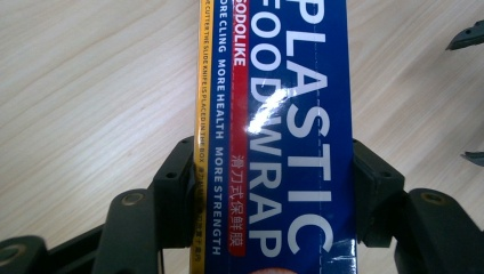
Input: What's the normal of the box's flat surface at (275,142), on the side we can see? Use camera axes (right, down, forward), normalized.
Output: x=0.05, y=-0.17, z=-0.98
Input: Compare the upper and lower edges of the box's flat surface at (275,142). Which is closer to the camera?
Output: The lower edge.
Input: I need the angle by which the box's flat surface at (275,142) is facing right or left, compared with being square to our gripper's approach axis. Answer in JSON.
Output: {"direction": "right", "degrees": 3}
